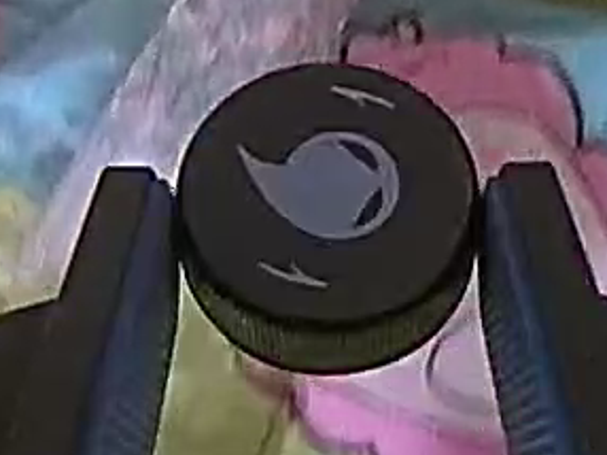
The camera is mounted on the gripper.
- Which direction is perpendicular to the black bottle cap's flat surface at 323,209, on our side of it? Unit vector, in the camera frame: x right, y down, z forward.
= [-0.02, -0.41, -0.91]
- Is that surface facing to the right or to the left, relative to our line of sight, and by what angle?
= 0 deg
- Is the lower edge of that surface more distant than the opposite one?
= Nope
